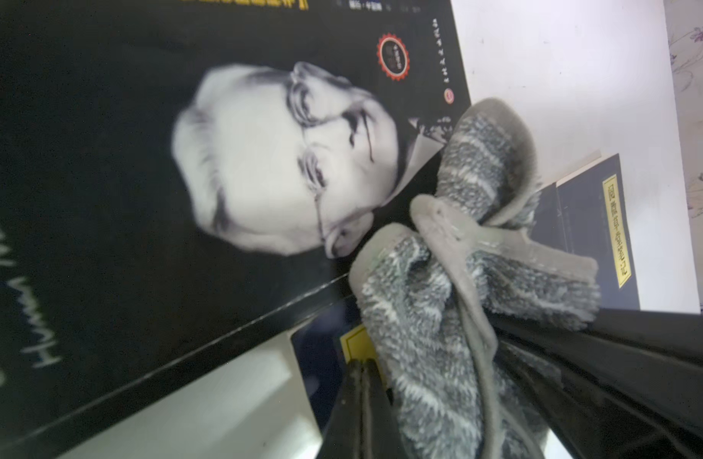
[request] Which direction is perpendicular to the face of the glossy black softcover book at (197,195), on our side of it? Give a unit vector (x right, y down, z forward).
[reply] (0.46, 0.00, -0.89)
